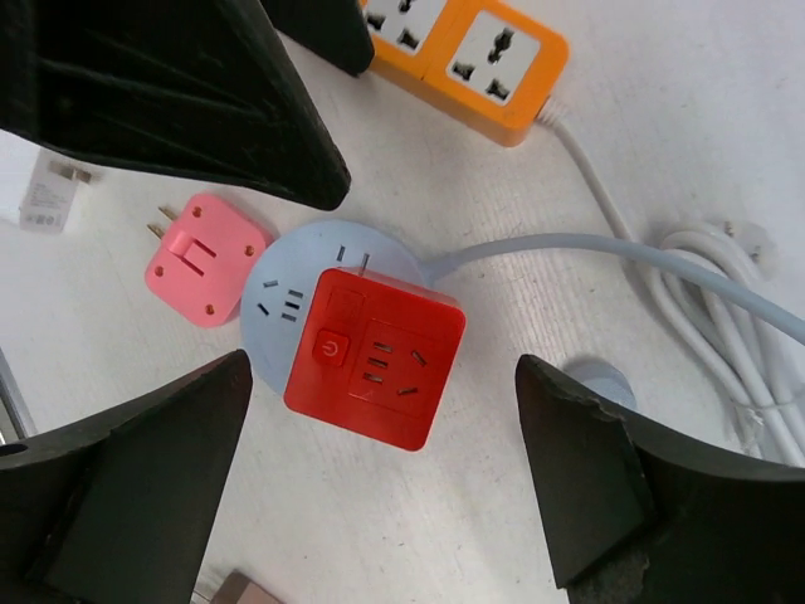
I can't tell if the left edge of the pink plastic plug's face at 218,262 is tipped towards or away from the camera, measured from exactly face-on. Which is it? Away from the camera
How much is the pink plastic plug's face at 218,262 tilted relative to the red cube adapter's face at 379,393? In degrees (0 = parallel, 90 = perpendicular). 1 deg
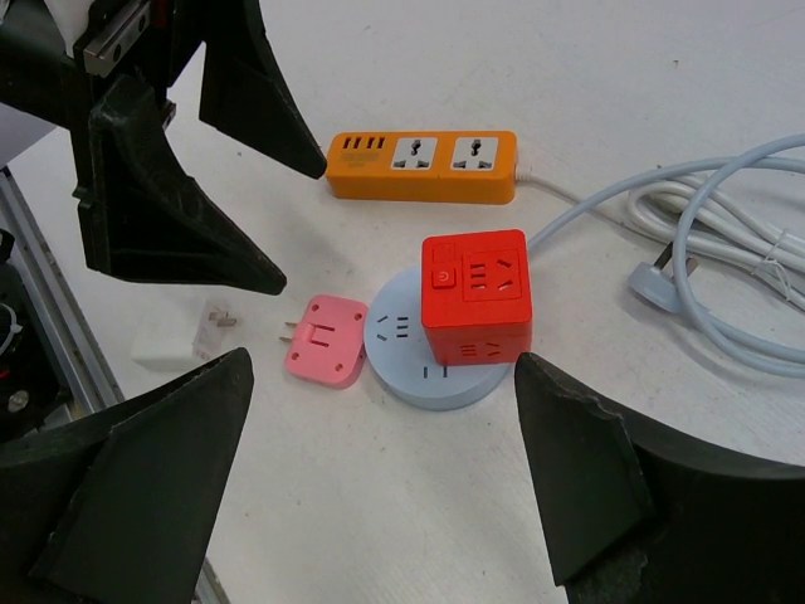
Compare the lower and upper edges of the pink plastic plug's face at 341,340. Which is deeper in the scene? The upper edge
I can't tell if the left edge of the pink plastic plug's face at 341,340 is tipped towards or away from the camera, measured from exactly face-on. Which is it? Away from the camera
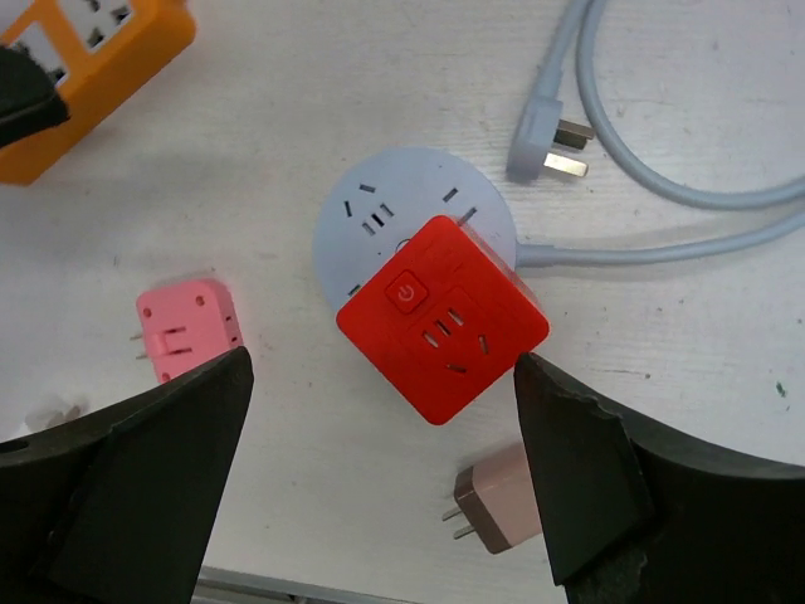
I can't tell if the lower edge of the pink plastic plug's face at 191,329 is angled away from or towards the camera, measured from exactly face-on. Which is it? Away from the camera
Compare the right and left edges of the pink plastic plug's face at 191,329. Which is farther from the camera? The left edge
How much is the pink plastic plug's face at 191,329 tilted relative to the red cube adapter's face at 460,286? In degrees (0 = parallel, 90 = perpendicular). 1 deg
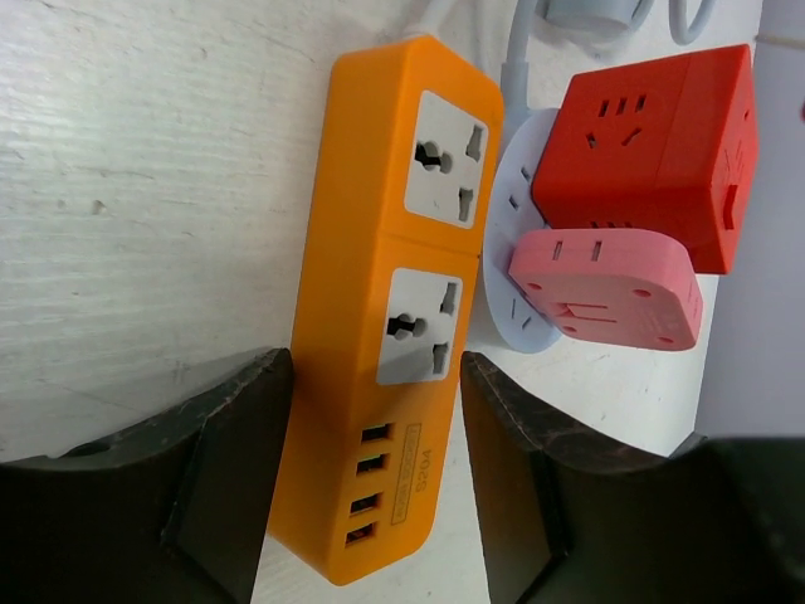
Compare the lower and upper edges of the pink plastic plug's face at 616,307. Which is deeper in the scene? The lower edge
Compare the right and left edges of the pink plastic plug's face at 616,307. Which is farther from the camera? The left edge
